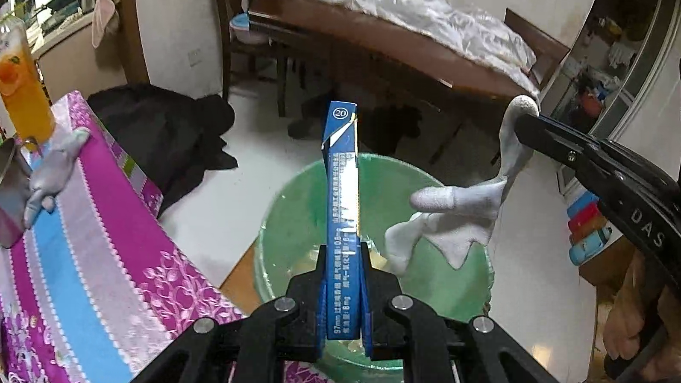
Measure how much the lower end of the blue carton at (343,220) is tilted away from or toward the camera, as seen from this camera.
14 deg toward the camera
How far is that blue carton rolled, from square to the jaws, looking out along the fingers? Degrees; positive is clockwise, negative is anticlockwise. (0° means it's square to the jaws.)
-2
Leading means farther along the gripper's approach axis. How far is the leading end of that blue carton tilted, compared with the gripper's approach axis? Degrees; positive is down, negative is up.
-57
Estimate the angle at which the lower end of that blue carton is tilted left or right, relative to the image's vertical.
1 deg right
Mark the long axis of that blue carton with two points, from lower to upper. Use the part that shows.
(346,339) and (340,101)
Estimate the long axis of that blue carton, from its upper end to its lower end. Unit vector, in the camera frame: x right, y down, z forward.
[0.02, 0.95, -0.31]
